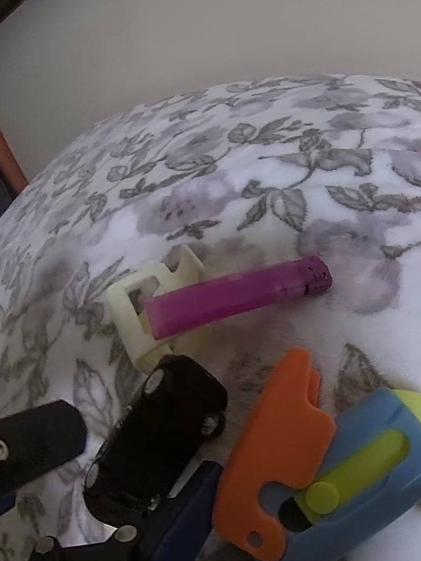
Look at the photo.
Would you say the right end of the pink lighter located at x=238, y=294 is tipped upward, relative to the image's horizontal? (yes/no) Yes
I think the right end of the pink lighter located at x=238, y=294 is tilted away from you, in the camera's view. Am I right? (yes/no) Yes
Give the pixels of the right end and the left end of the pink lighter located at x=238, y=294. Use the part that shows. x=330, y=270 and x=148, y=322
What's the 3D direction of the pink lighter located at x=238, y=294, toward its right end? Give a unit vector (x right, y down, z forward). [0.96, -0.24, 0.17]
